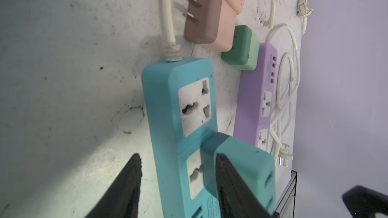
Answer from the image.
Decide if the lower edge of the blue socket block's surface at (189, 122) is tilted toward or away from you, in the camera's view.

away

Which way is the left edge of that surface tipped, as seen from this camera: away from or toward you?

toward

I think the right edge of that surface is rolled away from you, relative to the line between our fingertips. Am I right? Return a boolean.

true

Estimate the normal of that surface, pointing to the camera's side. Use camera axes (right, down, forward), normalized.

(0.74, 0.21, -0.64)

